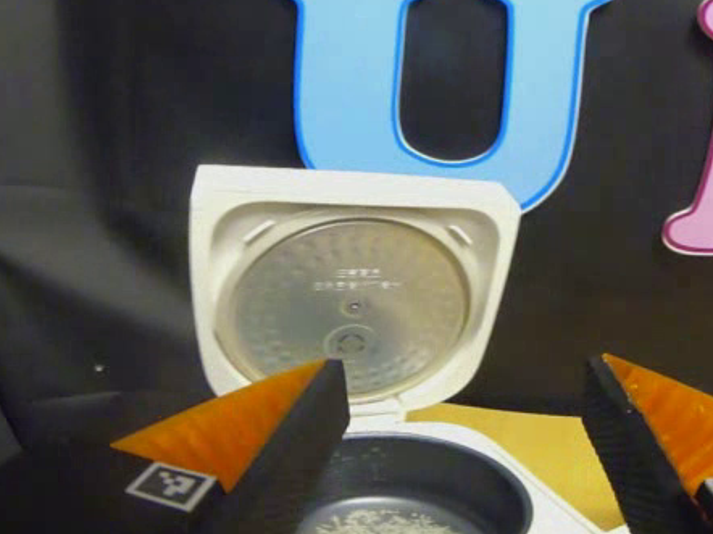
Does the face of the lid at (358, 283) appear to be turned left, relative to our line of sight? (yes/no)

no

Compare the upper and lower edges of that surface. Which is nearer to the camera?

upper

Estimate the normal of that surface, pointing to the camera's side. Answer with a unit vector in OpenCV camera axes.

[0.23, 0.52, -0.82]

